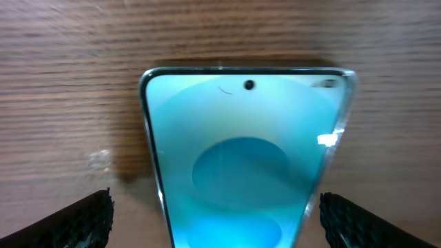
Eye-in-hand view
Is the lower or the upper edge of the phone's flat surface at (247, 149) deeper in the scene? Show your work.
Normal (right, down, forward): [0.04, 0.51, -0.86]
Result: The lower edge
